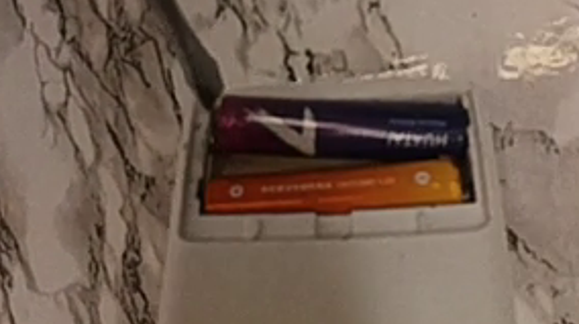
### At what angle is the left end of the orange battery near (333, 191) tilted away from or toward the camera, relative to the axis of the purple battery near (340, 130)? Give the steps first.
Ends: left (204, 197); right (461, 181)
Axis, right to left (right, down, forward): x=-0.99, y=0.06, z=0.11
Other ends: left (213, 125); right (468, 132)
Other axis, right to left: x=-1.00, y=-0.03, z=0.07
Result: 2 degrees away

